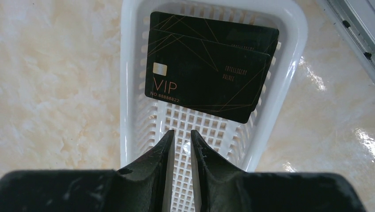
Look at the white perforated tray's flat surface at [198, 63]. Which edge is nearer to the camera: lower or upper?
upper
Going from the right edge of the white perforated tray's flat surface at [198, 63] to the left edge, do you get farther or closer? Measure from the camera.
farther
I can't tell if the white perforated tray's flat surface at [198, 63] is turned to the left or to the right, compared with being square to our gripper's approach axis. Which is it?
left
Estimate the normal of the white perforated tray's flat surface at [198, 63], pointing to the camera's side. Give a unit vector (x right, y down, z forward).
[-0.25, 0.42, -0.87]
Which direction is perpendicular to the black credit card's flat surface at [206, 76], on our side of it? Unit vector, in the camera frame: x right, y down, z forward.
[-0.25, 0.43, -0.87]
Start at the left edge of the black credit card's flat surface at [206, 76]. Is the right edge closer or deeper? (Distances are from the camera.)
closer
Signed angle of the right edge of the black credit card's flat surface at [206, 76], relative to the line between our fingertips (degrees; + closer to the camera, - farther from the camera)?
15
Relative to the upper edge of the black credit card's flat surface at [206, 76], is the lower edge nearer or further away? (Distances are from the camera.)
further away
